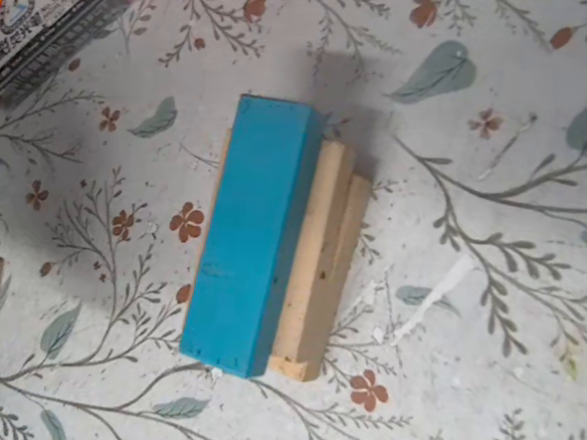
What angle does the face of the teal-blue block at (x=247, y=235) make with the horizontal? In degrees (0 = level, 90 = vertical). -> 0 deg
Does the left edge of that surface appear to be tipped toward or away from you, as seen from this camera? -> away
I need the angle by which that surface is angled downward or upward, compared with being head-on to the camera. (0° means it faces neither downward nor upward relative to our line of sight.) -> up by 8 deg
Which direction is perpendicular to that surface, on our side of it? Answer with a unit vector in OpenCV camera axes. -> [-0.43, -0.13, -0.89]
